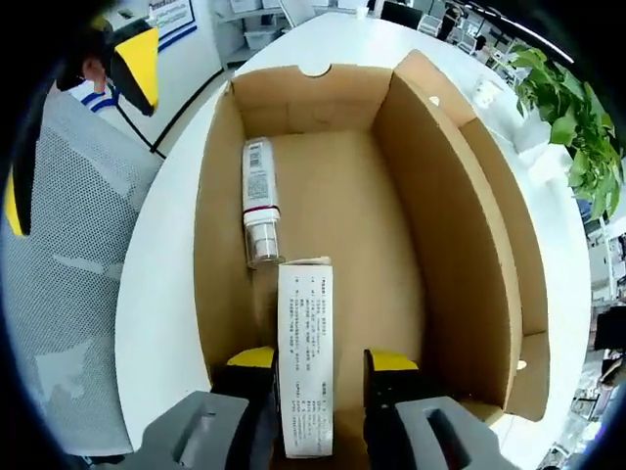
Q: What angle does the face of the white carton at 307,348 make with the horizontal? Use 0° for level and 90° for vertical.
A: 2 degrees
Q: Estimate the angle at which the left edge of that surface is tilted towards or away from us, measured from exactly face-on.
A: 1 degree towards
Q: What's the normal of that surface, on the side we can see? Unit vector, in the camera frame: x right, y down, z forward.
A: (0.04, -0.34, -0.94)
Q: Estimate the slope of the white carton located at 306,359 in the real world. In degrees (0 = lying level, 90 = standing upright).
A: 0 degrees
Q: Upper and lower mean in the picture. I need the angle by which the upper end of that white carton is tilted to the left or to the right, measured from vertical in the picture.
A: 2 degrees left
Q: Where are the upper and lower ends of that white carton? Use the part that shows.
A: 305,257 and 310,458
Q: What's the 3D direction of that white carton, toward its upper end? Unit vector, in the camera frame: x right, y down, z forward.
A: (0.00, -0.94, 0.34)
